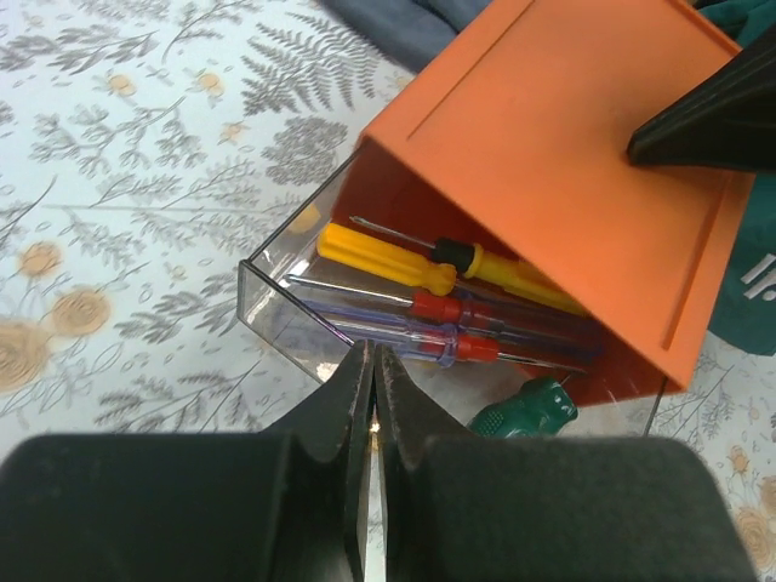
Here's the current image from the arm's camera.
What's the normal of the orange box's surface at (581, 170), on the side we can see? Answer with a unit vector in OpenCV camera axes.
[0.32, -0.33, -0.89]

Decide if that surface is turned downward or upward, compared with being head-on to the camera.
upward

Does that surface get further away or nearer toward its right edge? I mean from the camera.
further away

